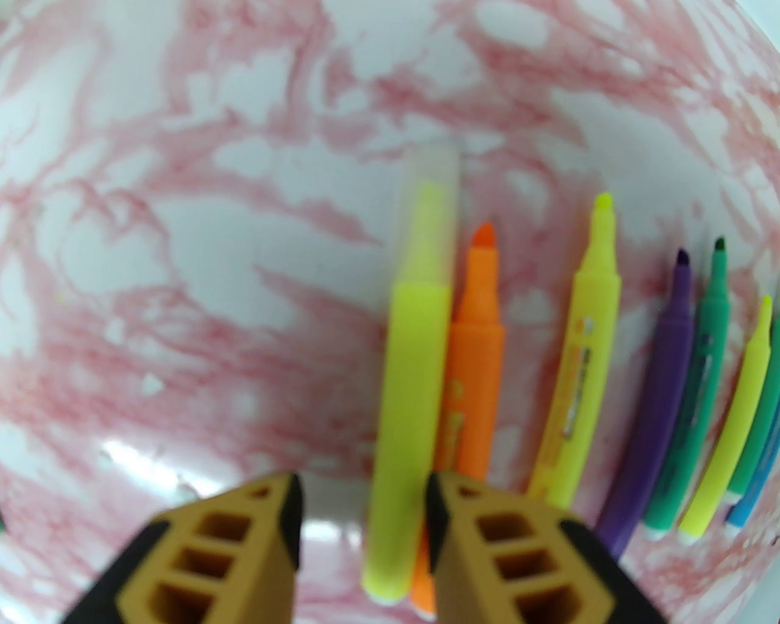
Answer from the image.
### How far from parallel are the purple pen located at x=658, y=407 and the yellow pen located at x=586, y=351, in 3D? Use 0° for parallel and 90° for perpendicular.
2 degrees

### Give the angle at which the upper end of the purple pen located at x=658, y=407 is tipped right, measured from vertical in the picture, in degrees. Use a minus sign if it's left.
14

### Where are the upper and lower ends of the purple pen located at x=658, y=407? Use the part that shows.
x=682, y=249 and x=603, y=555

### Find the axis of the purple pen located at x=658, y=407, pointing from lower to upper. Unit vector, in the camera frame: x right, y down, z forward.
[0.23, -0.97, 0.04]

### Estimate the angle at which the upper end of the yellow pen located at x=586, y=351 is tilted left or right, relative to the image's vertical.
right by 11 degrees

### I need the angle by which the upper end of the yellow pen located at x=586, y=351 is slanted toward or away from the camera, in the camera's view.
away by 1 degree

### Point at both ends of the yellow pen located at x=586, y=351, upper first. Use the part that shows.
x=605, y=193 and x=543, y=504

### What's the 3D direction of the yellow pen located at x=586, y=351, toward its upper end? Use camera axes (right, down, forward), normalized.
[0.21, -0.98, 0.02]

